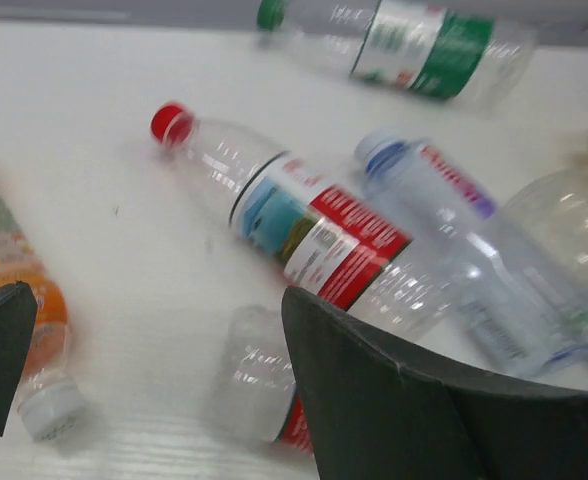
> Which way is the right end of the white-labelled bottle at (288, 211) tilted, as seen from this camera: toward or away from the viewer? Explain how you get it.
Ends: right (438, 321); left (155, 115)
Axis, left to right (right, down, forward): (0.74, 0.59, -0.32)
Result: toward
